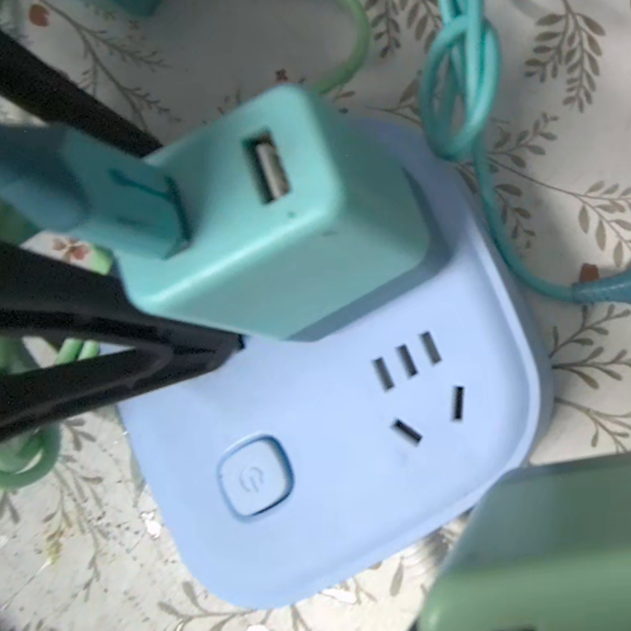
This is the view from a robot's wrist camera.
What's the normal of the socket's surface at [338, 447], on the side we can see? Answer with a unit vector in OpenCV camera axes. [-0.49, -0.04, -0.87]
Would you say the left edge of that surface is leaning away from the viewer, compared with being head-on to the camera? yes
